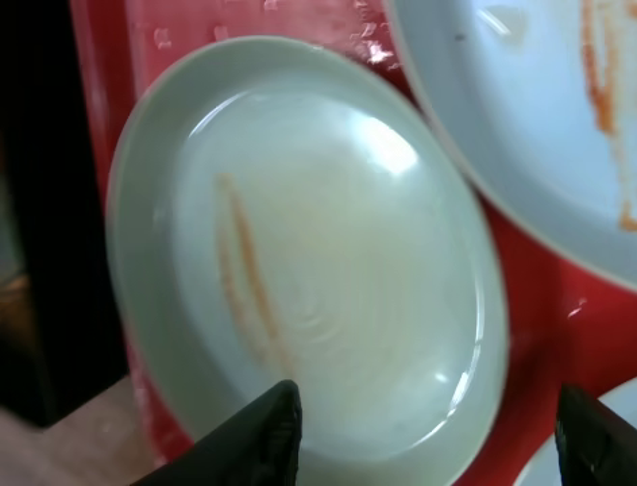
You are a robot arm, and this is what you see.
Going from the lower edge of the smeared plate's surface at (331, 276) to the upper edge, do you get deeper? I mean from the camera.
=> no
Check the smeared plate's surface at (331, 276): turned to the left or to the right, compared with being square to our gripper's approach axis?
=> to the left
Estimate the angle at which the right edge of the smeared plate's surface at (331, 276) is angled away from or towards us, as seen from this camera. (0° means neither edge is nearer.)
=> towards us by 38°
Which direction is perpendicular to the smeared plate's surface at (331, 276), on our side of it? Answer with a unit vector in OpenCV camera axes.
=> x=-0.62, y=0.18, z=-0.77
